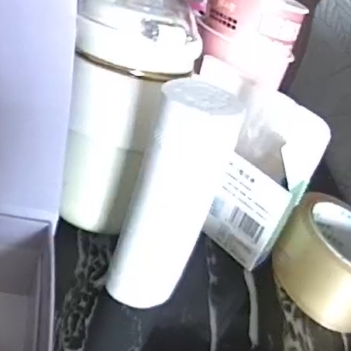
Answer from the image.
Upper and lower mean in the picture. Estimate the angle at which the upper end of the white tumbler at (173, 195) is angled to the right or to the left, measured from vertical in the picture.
20° right.

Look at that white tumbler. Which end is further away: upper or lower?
Lower.

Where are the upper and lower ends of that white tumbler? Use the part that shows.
(209, 83) and (128, 305)

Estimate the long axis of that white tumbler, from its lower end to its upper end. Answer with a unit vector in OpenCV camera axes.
x=0.31, y=-0.82, z=-0.48

